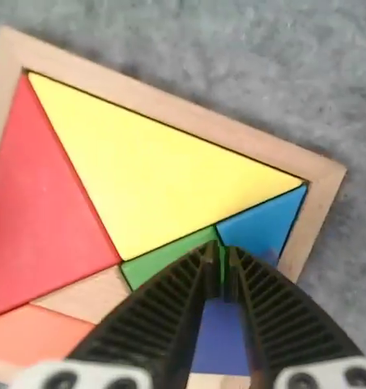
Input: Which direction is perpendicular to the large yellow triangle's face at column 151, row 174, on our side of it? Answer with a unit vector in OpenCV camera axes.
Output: (-0.13, 0.18, -0.98)
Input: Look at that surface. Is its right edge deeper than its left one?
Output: no
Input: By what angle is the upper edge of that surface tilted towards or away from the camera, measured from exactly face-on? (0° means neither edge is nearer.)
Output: towards by 8 degrees
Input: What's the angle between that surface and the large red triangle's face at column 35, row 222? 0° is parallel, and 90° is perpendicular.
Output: 1 degree
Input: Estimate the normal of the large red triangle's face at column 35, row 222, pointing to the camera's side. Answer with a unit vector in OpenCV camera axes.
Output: (-0.15, 0.18, -0.97)
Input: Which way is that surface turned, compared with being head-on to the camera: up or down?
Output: down
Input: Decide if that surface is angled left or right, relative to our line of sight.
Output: left
